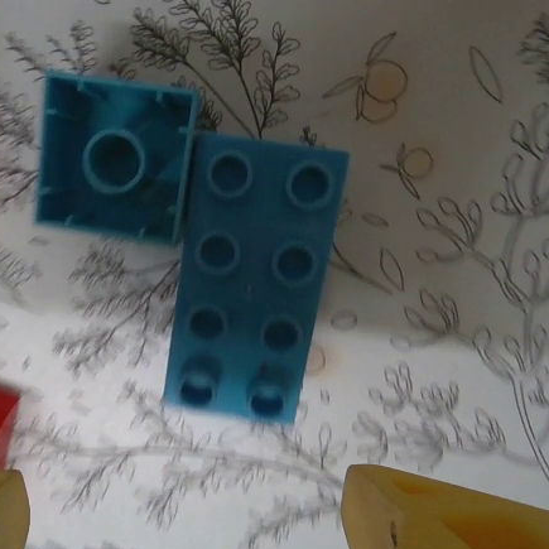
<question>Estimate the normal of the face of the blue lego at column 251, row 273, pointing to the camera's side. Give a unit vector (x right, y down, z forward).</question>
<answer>[0.10, 0.23, -0.97]</answer>
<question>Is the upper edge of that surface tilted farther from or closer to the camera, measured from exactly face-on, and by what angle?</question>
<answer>Closer by 13°</answer>
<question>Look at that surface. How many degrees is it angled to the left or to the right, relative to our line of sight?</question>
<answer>Right by 3°</answer>
